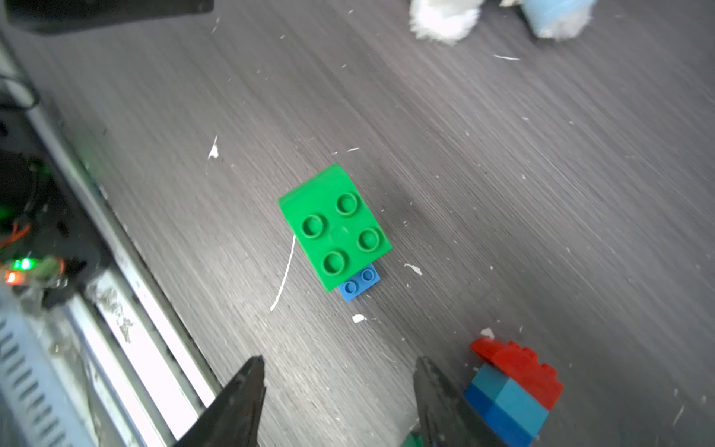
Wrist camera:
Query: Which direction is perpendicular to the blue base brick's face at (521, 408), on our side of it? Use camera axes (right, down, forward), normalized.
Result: [0.02, -0.19, -0.98]
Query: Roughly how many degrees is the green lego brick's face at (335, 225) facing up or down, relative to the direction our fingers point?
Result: 38 degrees up.
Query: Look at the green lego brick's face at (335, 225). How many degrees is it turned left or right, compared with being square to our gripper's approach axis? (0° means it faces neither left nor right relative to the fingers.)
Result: 0 degrees.
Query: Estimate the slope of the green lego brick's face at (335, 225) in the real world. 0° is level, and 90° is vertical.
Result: 2 degrees.
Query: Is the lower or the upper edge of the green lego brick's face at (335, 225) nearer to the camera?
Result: The lower edge.
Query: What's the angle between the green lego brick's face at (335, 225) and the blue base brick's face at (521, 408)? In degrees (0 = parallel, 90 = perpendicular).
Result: 2 degrees.
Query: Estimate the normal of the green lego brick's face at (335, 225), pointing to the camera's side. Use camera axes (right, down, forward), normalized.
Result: [0.04, -0.21, -0.98]
